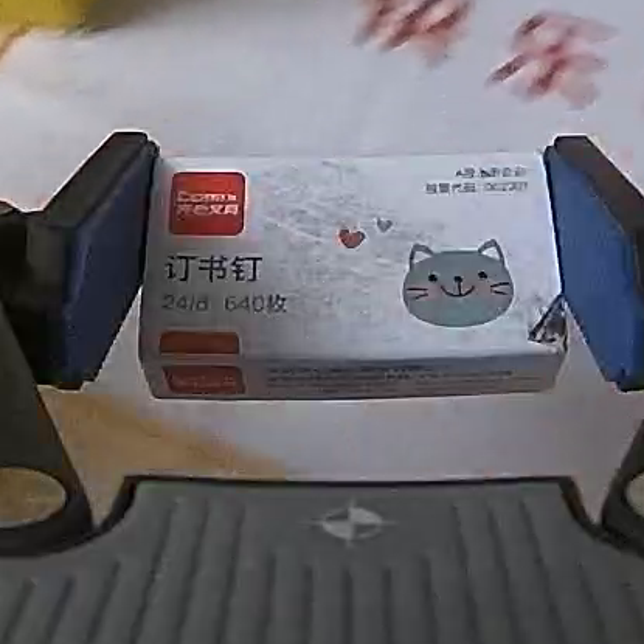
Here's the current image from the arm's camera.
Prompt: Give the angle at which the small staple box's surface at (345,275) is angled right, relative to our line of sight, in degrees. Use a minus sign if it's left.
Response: 0

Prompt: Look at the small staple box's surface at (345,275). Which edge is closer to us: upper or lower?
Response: lower

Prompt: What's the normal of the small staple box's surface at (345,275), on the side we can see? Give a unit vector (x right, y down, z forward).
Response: (-0.01, -0.34, -0.94)

